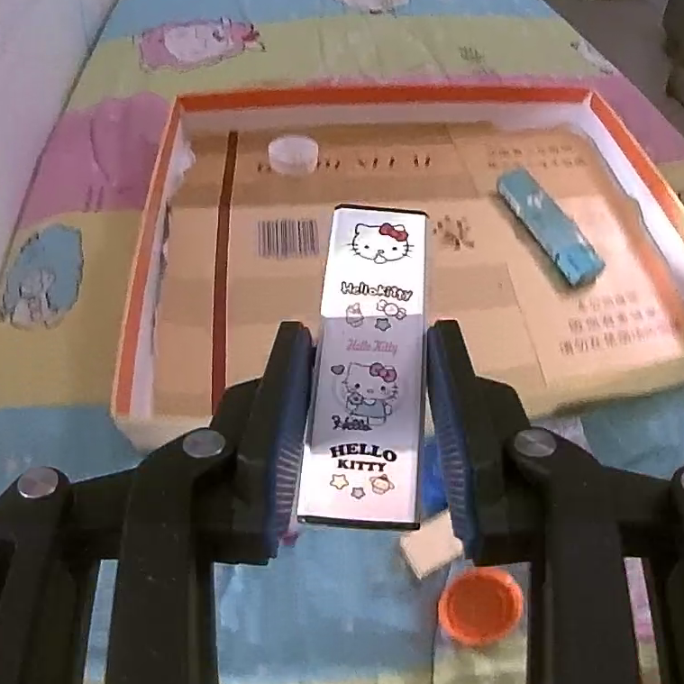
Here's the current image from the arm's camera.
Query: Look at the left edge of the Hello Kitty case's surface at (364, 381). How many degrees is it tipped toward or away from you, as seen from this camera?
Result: 6° toward me
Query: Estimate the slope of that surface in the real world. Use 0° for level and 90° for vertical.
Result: 14°
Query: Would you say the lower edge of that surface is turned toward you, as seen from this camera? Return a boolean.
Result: true
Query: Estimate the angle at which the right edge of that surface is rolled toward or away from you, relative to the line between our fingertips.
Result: 5° away from me
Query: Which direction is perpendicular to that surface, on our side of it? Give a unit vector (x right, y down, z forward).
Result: x=0.06, y=-0.33, z=-0.94
